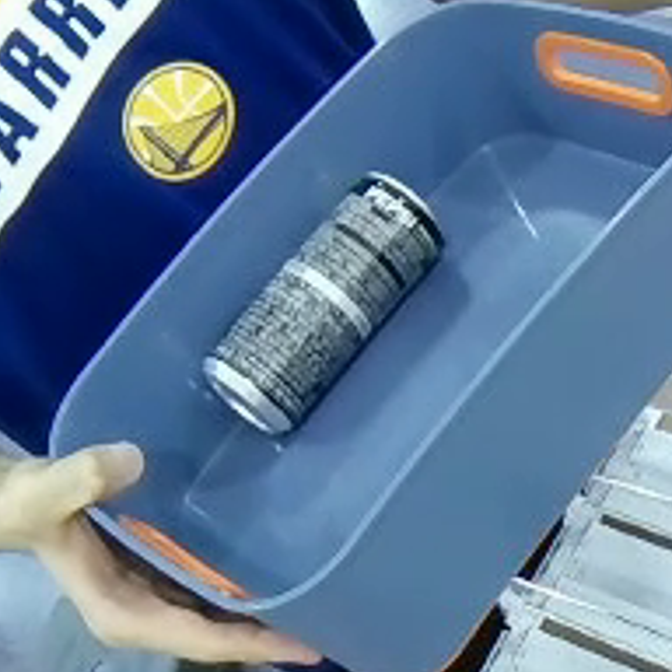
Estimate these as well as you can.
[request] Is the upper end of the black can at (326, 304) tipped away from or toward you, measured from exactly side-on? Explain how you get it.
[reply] Ends: upper (418, 198); lower (238, 414)
Axis, lower to upper (right, down, forward): [0.62, -0.77, 0.16]
Result: away from me
